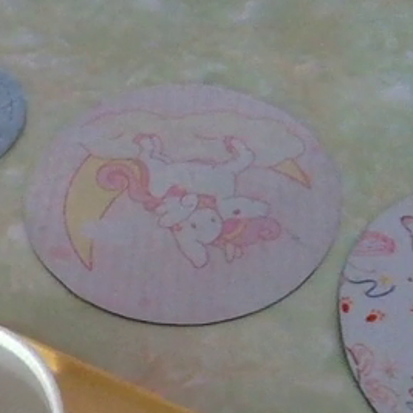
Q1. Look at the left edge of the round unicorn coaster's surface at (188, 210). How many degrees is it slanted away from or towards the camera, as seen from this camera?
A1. Towards by 5 degrees

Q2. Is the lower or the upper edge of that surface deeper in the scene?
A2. Upper

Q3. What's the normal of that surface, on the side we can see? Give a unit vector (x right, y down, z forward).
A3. (0.09, -0.62, -0.78)

